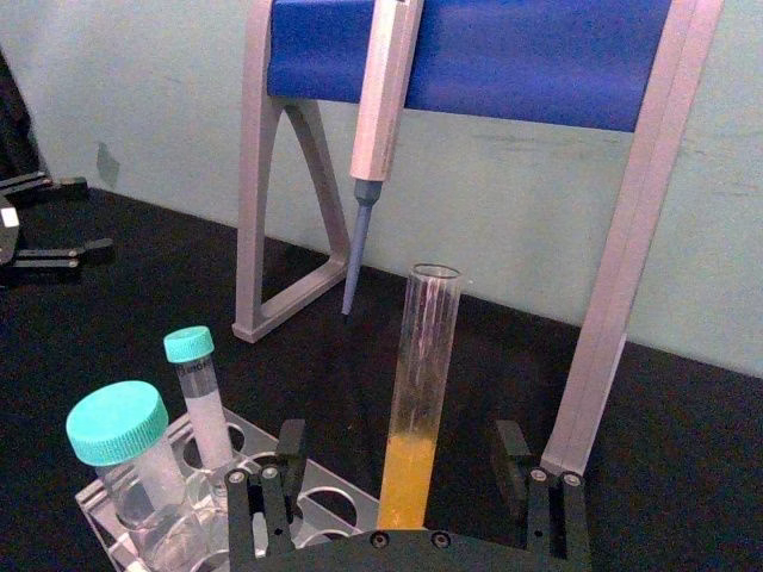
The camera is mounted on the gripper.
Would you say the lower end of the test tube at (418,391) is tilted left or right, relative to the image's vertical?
left
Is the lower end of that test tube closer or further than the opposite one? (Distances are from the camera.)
further
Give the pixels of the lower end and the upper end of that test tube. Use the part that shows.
(396,531) and (438,265)
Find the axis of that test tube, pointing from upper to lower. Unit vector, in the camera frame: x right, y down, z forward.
(-0.11, 0.95, 0.30)
